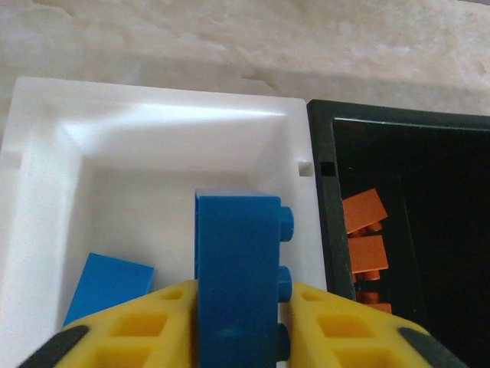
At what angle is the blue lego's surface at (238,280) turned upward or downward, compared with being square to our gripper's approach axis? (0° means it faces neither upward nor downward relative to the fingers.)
upward by 19 degrees
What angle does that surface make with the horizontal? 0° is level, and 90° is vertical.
24 degrees
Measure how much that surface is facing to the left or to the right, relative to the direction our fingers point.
to the right by 9 degrees
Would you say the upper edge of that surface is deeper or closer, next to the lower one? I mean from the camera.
closer
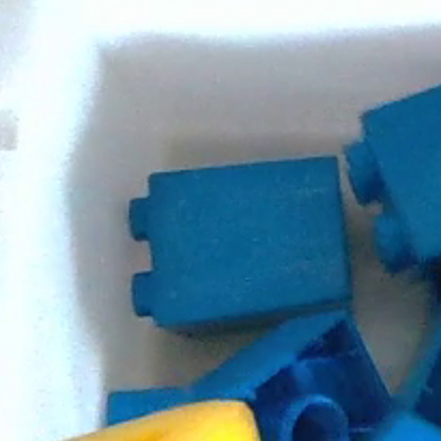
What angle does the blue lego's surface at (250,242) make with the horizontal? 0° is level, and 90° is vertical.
1 degree
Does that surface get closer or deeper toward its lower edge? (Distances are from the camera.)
closer
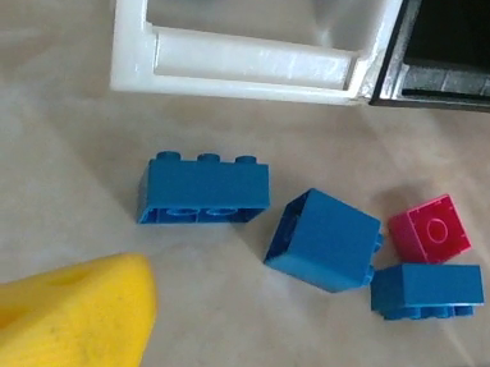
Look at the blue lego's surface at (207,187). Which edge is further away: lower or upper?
the upper edge
